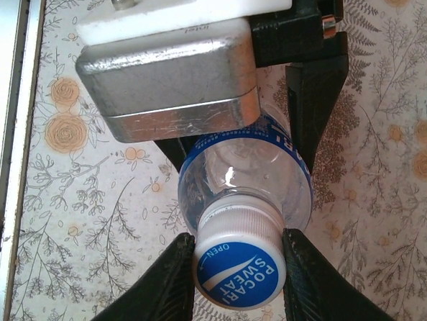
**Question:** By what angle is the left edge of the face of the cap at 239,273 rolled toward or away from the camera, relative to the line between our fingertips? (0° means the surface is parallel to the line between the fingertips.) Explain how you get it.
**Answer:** Normal (right, down, forward): x=-0.17, y=0.36, z=-0.92
Line between the fingertips: x=1.00, y=-0.02, z=-0.08
Result: Away by 6 degrees.

